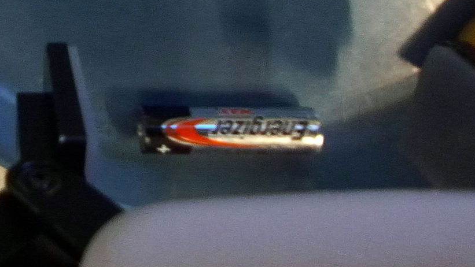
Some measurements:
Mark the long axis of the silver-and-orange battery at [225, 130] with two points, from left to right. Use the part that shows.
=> [137, 129] and [322, 131]
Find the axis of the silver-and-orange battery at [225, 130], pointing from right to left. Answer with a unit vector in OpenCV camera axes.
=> x=-0.97, y=0.02, z=-0.25
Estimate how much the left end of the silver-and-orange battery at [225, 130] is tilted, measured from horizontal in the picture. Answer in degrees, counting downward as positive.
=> -1
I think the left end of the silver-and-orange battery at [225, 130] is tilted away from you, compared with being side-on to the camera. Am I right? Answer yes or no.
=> no
